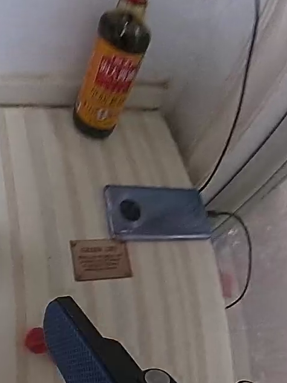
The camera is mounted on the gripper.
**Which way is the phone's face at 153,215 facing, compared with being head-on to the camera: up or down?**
Up

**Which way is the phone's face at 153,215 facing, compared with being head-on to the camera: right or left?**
Right

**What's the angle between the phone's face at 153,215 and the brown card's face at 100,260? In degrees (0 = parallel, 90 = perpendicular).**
1°

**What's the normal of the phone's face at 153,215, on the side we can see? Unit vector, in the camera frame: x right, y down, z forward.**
(0.45, -0.51, -0.74)

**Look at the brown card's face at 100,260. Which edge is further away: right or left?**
Right

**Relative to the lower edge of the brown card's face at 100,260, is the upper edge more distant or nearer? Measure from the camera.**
More distant

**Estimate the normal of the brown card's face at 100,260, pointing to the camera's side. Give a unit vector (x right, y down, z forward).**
(0.43, -0.52, -0.74)

